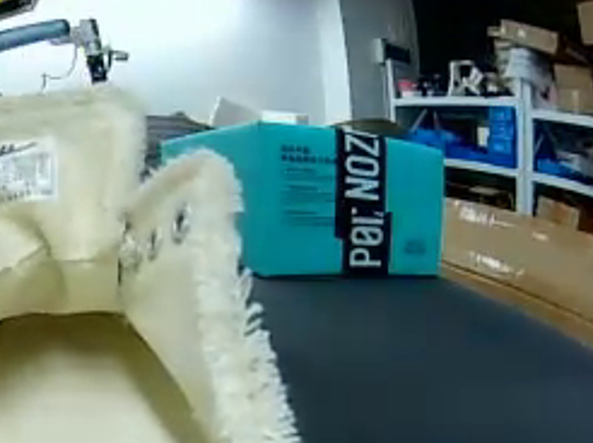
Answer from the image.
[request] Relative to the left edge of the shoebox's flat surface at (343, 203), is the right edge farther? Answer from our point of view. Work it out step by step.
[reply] Normal (right, down, forward): x=0.47, y=0.11, z=-0.87
Result: Yes
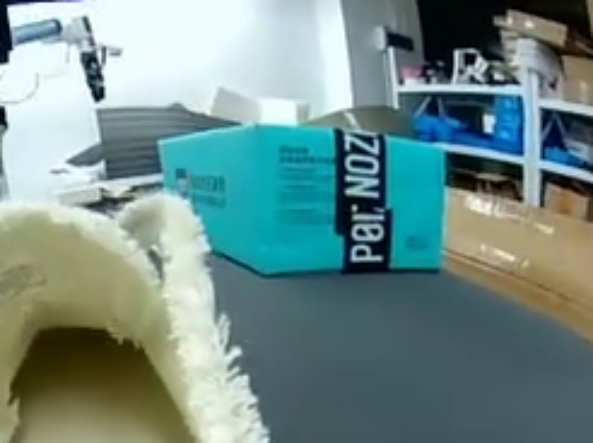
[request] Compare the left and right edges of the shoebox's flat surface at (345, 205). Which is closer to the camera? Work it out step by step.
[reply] Normal (right, down, forward): x=0.47, y=0.13, z=-0.87
Result: Left
